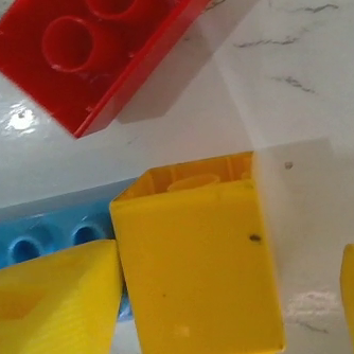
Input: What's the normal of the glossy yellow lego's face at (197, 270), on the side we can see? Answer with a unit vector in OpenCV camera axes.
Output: [-0.20, 0.25, -0.95]
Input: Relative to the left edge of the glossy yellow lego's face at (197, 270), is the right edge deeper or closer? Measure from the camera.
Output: Closer.
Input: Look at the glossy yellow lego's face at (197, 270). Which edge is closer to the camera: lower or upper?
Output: Upper.
